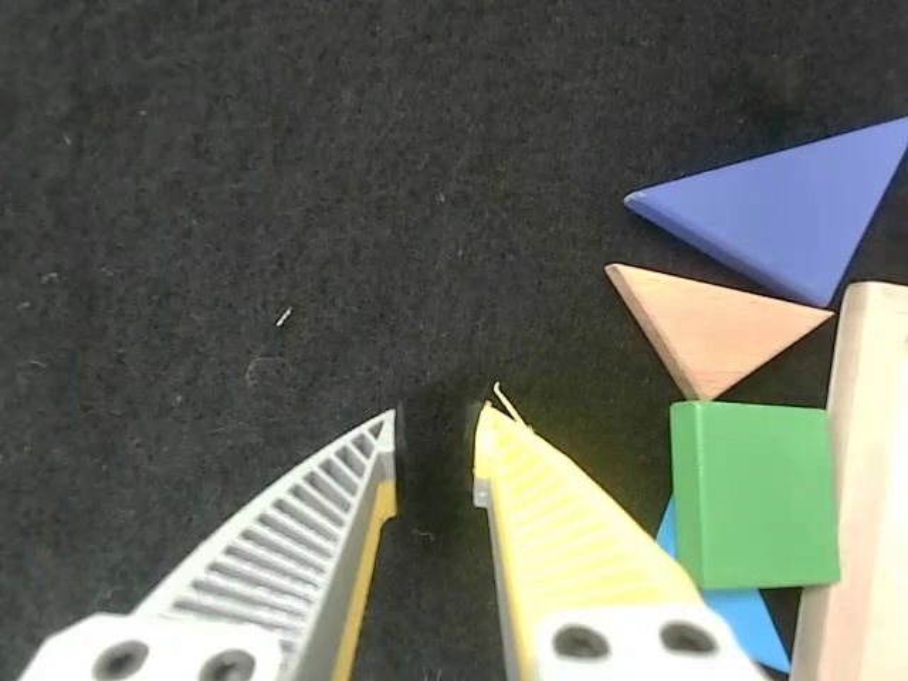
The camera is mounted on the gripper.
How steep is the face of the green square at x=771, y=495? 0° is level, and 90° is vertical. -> 9°
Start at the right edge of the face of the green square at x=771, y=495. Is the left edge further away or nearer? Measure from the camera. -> Nearer
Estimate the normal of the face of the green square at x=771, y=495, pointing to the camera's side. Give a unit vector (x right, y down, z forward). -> [0.22, -0.09, -0.97]
